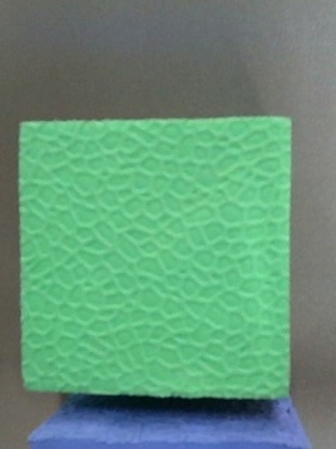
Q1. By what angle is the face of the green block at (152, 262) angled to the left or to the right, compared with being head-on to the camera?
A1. 14 deg left

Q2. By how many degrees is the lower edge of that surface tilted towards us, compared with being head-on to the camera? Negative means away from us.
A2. 0

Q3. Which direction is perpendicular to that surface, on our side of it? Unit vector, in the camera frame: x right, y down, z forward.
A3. (-0.21, -0.07, -0.97)

